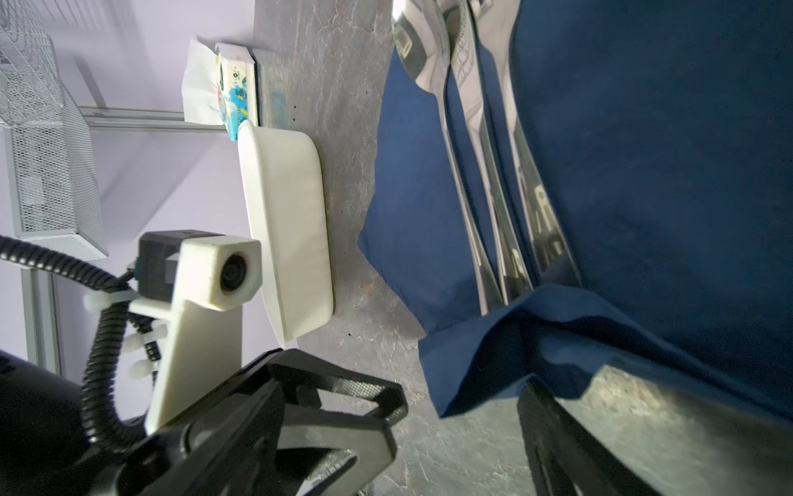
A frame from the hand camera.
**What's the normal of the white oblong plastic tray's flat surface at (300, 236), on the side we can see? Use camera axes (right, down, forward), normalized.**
(0.73, 0.18, -0.66)

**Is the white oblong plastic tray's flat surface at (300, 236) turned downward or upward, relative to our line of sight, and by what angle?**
Down by 10 degrees

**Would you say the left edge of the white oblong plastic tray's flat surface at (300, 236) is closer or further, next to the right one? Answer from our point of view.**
Closer

